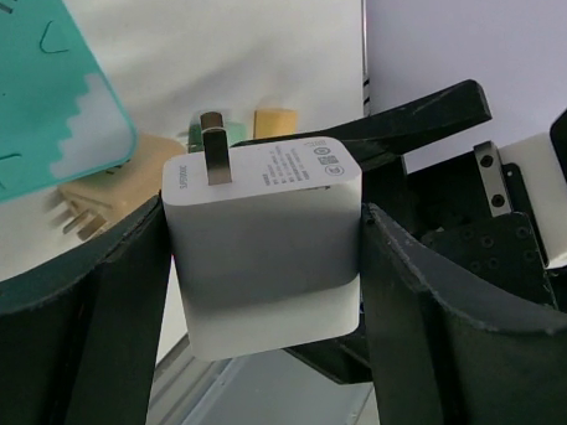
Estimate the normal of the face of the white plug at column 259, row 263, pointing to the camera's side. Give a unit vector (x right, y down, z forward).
x=0.18, y=0.53, z=-0.83
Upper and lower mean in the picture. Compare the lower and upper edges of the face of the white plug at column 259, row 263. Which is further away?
the lower edge
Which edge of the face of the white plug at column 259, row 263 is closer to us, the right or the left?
the left edge
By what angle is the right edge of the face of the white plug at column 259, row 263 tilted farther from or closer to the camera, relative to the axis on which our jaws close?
11° farther from the camera
